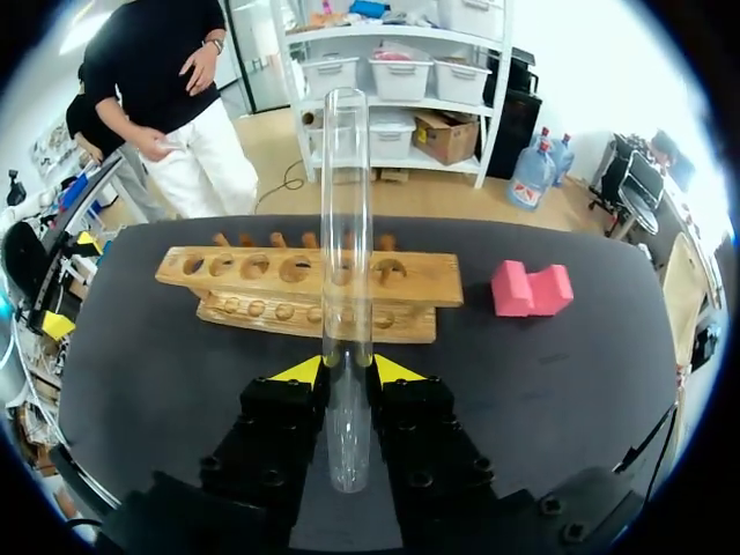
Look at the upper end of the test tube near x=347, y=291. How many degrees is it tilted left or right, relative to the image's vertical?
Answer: 1 degree left
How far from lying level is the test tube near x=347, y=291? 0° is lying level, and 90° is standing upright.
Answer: 30 degrees
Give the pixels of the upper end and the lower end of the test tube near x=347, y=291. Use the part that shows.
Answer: x=346, y=88 and x=352, y=492
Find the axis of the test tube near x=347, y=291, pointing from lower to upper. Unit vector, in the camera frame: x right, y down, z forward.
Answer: x=-0.02, y=-1.00, z=0.02
